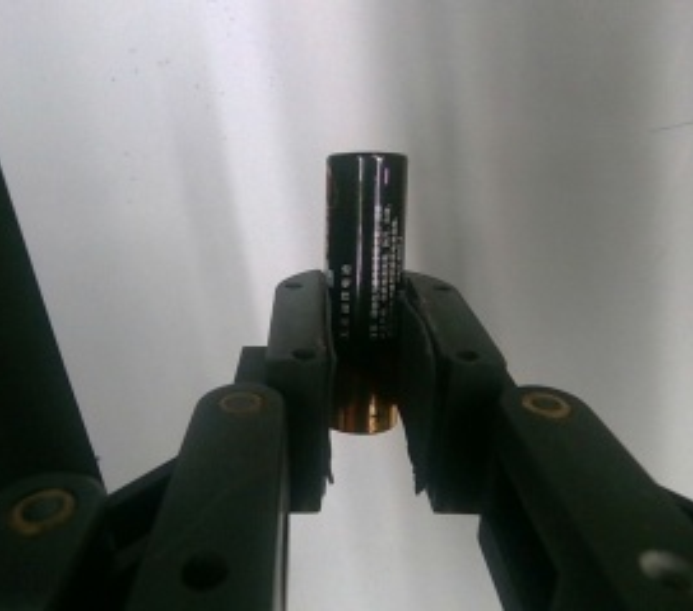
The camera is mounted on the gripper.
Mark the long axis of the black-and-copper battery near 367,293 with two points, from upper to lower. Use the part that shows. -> 368,153 and 366,432
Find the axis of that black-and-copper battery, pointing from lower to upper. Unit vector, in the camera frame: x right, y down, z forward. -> [0.00, -0.99, -0.13]
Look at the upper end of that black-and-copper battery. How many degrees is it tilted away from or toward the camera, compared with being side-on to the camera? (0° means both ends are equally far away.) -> Toward by 7 deg.
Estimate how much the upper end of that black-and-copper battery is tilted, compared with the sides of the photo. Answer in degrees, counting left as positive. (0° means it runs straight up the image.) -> 0
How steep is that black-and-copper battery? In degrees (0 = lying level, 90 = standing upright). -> 6 deg.
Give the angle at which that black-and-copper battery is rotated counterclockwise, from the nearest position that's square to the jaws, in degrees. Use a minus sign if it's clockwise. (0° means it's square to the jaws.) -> 1
